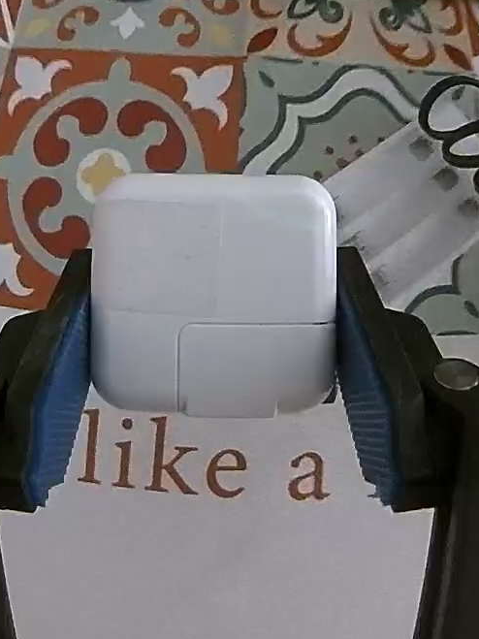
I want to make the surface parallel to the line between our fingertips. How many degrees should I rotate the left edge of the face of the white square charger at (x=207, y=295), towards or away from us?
turn it 2° towards us
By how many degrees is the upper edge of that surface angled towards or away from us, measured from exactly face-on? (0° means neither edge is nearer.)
4° towards
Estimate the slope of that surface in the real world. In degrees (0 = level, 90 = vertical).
11°
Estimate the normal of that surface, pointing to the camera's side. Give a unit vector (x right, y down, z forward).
(0.03, 0.11, -0.99)
